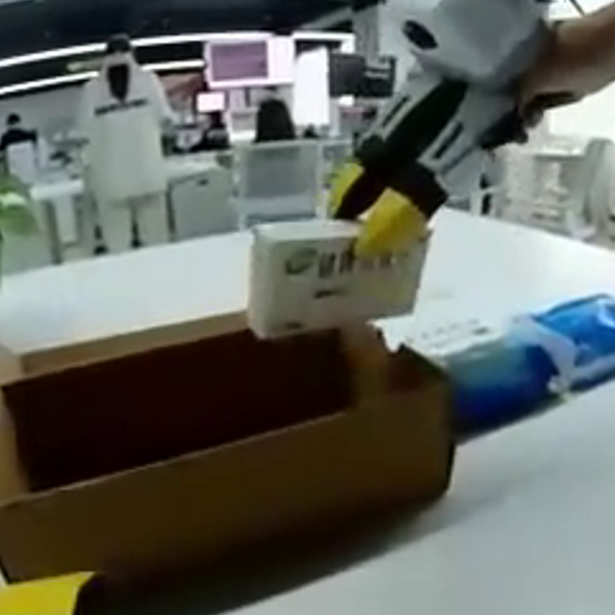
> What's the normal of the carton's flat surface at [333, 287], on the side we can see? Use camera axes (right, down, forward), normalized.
x=0.45, y=0.44, z=-0.77
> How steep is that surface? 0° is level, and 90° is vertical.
79°
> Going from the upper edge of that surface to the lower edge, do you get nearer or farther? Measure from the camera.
Farther
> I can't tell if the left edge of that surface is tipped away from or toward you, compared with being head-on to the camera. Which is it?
Toward
